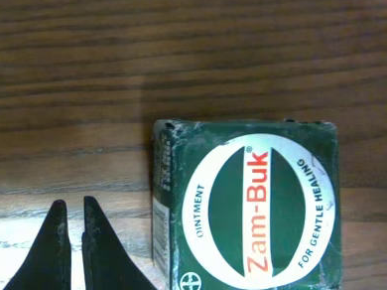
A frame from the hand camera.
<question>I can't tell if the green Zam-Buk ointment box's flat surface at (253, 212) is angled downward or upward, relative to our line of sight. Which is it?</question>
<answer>downward</answer>
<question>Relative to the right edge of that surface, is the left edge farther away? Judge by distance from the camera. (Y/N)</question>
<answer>N</answer>
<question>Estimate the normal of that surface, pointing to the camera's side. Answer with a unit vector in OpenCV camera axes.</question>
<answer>(0.41, 0.08, -0.91)</answer>
